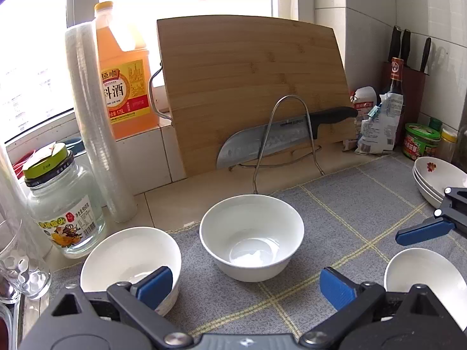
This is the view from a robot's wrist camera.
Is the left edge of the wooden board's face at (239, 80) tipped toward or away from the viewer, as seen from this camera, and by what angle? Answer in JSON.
{"direction": "toward", "degrees": 24}
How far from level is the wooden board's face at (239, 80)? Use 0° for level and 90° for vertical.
67 deg
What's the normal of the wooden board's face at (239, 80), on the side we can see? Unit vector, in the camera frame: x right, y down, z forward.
x=0.37, y=0.06, z=-0.93
